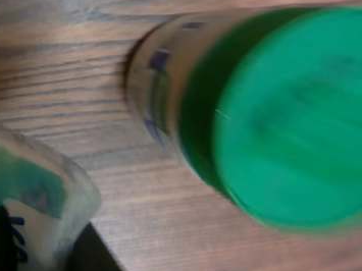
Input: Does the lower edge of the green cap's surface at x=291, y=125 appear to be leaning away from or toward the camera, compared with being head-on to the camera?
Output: away
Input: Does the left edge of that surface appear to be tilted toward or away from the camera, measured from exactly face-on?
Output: toward
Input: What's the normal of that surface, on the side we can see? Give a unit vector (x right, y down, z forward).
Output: (0.40, 0.29, -0.87)
